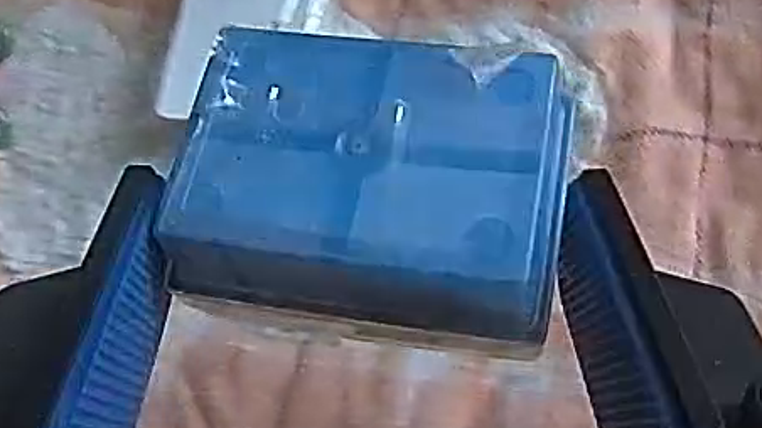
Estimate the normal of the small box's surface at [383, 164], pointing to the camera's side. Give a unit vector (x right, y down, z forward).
(-0.21, -0.45, -0.87)
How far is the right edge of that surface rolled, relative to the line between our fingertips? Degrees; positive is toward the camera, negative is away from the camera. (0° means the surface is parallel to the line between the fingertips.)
13
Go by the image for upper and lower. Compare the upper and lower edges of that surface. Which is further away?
Upper.
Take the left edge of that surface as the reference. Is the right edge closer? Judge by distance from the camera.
Yep.
